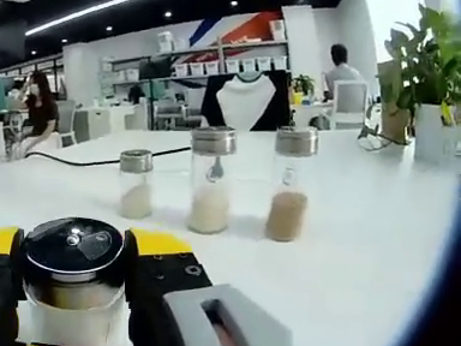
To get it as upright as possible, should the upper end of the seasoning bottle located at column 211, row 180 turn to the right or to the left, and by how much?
Turn it to the right by 2 degrees.
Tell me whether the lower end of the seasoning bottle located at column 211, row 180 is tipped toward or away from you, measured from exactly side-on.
Away from me.
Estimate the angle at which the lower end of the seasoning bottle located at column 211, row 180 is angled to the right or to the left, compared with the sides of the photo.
To the left by 2 degrees.
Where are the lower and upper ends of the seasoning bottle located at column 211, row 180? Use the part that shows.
column 207, row 232 and column 210, row 127
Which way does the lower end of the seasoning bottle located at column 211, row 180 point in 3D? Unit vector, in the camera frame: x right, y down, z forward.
(-0.01, 0.95, 0.30)
